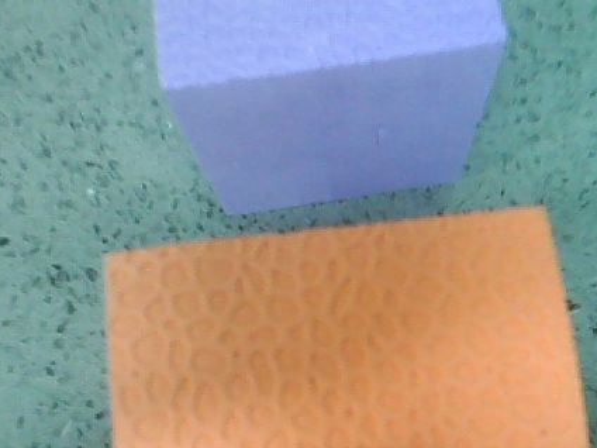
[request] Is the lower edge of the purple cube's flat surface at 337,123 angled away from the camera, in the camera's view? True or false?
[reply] True
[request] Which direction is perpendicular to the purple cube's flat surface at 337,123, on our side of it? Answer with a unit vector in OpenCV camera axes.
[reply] [0.14, 0.93, -0.35]
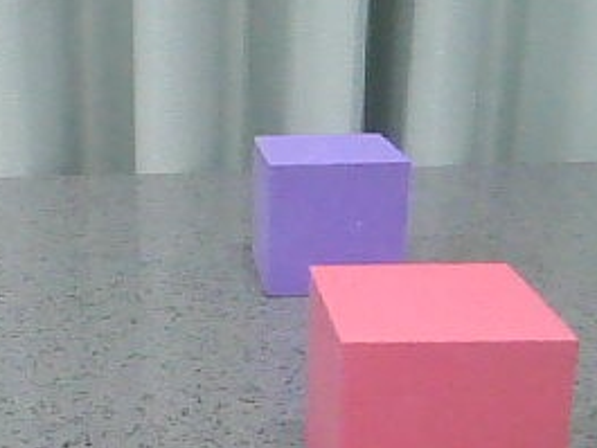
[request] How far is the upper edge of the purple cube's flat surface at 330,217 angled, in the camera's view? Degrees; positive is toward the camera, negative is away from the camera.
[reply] 17
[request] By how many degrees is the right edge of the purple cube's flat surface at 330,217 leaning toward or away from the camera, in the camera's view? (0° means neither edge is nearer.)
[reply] 13° away
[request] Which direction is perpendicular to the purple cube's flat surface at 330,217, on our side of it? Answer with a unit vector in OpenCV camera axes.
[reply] [0.19, 0.30, -0.94]
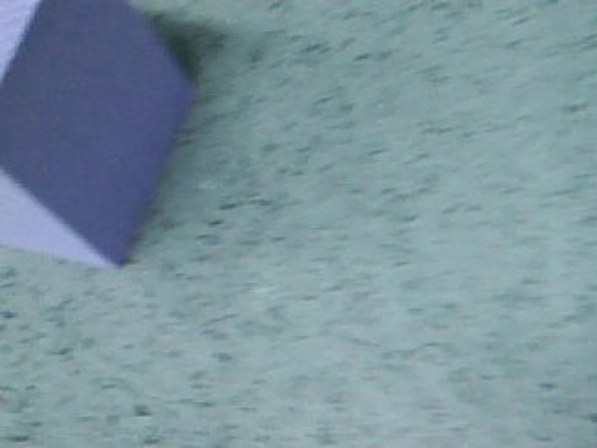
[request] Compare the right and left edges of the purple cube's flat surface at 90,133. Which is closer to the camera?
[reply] Left
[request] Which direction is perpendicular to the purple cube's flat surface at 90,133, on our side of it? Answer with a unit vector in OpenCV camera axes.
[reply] [0.91, 0.18, -0.37]
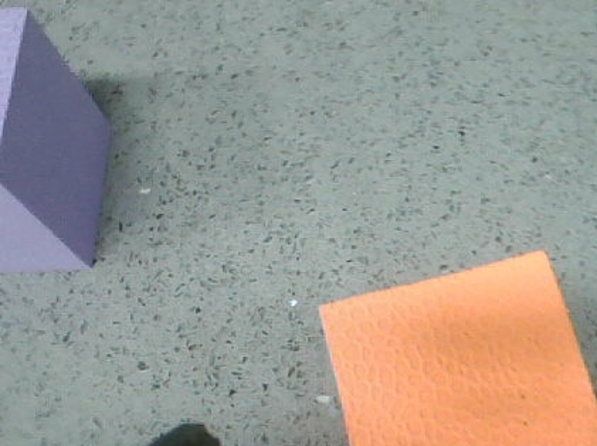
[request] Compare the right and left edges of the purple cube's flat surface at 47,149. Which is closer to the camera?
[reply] Left
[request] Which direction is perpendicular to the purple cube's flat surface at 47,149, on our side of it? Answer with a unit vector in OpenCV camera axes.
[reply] [0.99, -0.04, -0.13]
